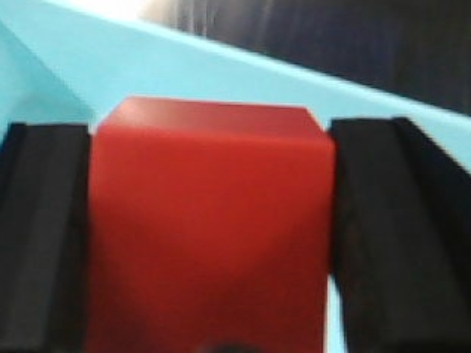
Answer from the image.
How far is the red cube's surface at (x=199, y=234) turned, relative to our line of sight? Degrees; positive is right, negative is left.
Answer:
1
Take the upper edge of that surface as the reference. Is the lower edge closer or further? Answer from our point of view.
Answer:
Further.
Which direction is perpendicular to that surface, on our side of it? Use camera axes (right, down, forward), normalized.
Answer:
(0.07, 0.29, -0.96)
